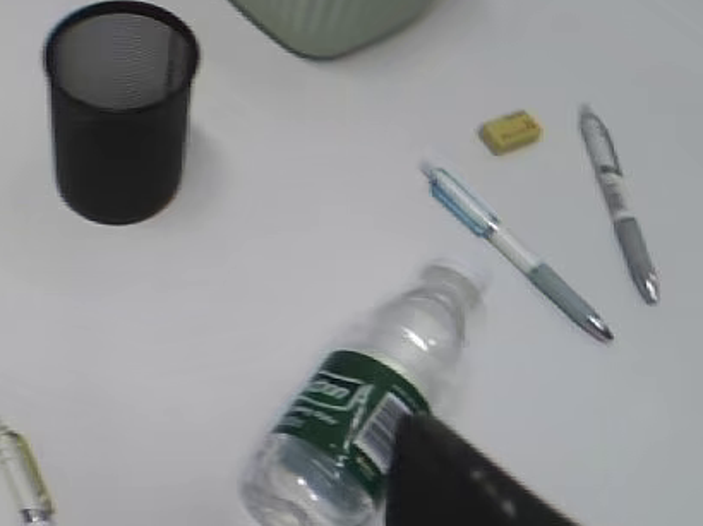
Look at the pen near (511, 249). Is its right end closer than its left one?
yes
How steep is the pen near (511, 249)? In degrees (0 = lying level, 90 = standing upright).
0 degrees
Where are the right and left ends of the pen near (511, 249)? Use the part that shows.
(610, 339) and (420, 167)
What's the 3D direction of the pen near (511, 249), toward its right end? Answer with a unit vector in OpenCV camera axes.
(0.66, 0.70, -0.27)
